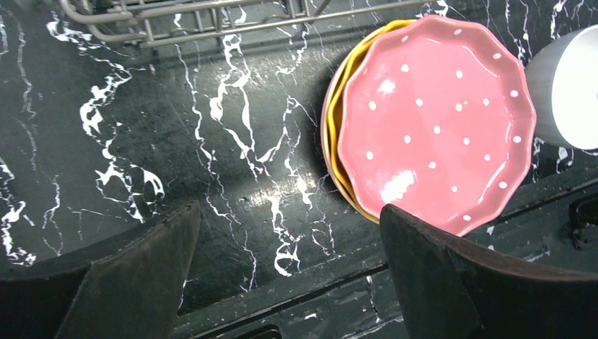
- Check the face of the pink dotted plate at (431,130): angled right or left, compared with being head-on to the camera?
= Right
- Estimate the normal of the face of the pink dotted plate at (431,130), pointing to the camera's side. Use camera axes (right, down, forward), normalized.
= x=0.20, y=0.08, z=-0.98
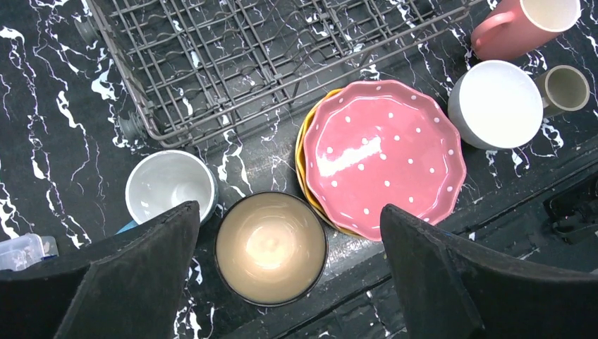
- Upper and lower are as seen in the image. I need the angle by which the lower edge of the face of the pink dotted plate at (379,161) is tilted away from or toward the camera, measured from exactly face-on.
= Toward by 14 degrees
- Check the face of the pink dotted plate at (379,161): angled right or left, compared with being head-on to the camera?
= Right
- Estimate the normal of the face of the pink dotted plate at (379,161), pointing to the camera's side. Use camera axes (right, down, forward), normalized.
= x=0.09, y=-0.20, z=-0.98
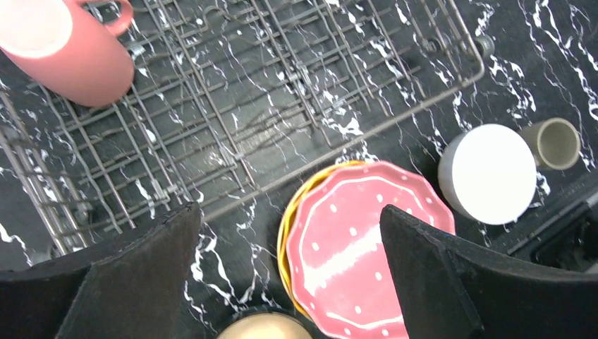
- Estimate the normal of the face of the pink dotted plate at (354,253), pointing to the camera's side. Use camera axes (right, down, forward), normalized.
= x=0.17, y=-0.09, z=-0.98
